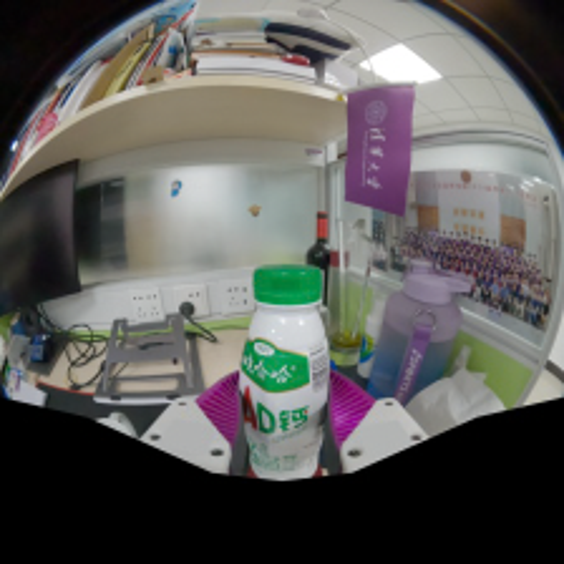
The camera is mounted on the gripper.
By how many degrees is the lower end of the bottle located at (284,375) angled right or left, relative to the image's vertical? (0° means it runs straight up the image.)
1° left.
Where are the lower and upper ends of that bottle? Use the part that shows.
(283,479) and (285,265)
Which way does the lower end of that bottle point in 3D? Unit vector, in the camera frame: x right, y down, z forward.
(-0.01, 1.00, 0.01)
